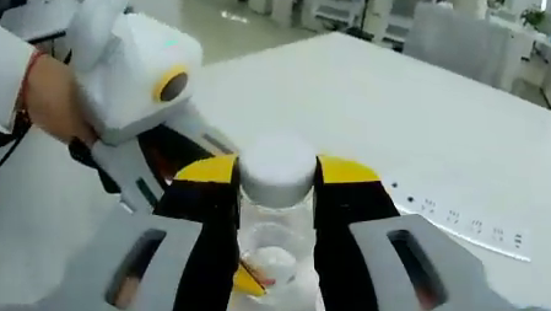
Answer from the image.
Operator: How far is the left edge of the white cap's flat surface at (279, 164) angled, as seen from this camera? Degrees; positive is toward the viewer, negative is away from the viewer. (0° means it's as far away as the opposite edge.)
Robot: 5
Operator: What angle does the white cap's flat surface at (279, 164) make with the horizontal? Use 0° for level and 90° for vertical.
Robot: 8°
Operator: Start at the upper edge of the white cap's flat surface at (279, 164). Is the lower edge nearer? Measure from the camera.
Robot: yes
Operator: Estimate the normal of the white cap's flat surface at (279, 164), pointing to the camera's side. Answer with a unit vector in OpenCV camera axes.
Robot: [0.07, -0.62, -0.78]
